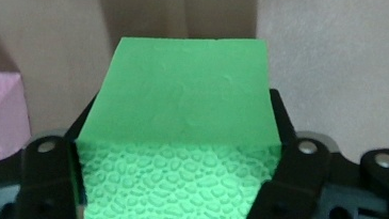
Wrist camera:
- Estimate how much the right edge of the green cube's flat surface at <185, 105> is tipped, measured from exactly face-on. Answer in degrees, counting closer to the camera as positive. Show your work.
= Normal (right, down, forward): (-0.02, -0.72, -0.69)
Result: 3
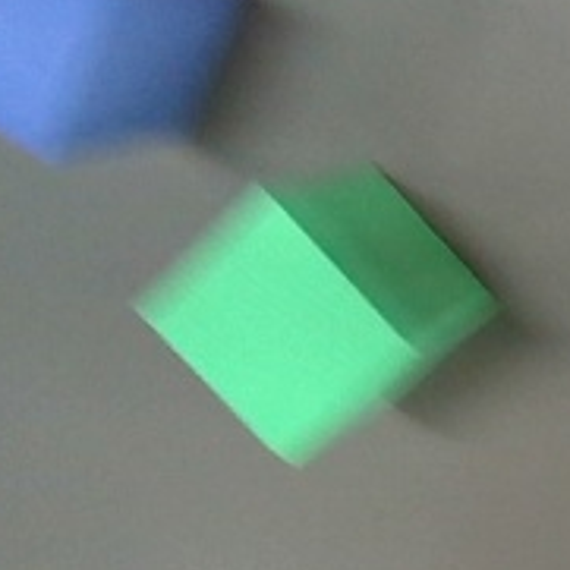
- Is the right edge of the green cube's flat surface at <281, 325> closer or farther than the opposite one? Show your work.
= Normal (right, down, forward): (-0.52, 0.22, -0.83)
Result: Closer.
